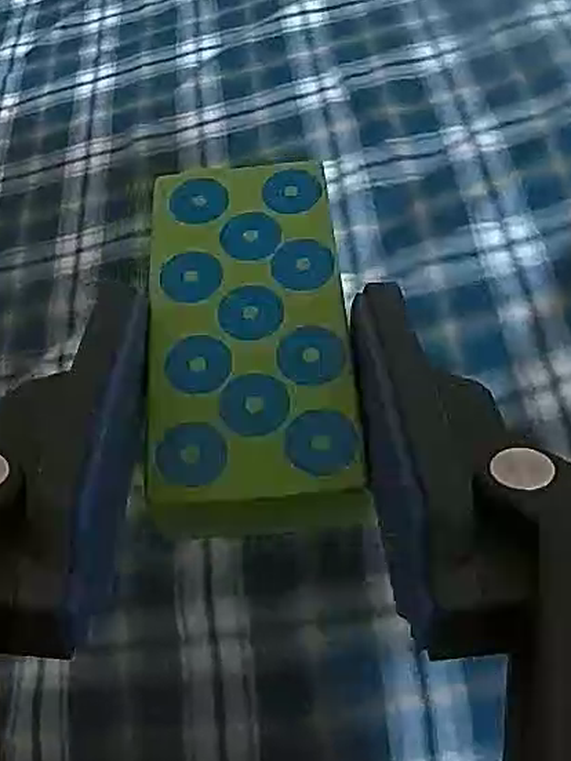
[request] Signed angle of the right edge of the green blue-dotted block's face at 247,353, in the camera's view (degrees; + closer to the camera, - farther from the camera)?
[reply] 7
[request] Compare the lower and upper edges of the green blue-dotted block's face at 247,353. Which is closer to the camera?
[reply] the lower edge
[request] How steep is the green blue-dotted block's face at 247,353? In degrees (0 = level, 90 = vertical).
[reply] 12 deg
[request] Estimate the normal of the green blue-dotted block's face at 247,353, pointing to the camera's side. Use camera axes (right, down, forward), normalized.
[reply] x=-0.07, y=-0.39, z=-0.92
